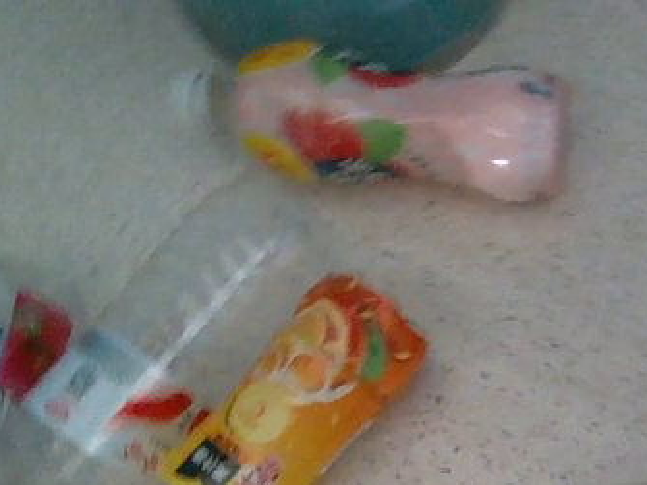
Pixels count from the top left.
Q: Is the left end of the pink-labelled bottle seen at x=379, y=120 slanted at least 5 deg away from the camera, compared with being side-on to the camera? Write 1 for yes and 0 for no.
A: 1
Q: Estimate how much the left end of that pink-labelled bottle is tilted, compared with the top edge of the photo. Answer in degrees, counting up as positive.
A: 7
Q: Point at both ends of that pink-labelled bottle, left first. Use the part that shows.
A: x=172, y=96 and x=564, y=143
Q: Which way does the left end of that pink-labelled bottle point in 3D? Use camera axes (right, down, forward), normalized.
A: x=-0.94, y=-0.08, z=0.34
